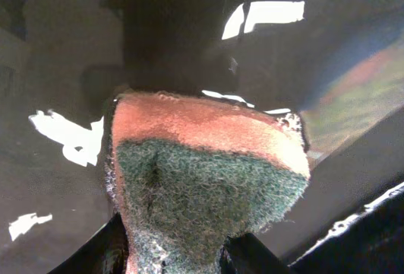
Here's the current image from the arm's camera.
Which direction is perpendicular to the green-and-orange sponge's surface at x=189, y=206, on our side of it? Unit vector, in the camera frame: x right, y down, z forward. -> [0.00, 0.44, -0.90]
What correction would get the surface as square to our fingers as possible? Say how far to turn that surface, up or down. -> 0 degrees
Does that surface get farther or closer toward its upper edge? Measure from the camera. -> closer
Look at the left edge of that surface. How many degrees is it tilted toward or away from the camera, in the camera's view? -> away from the camera by 4 degrees
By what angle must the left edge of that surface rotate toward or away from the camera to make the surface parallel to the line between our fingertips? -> turn it toward the camera by 5 degrees
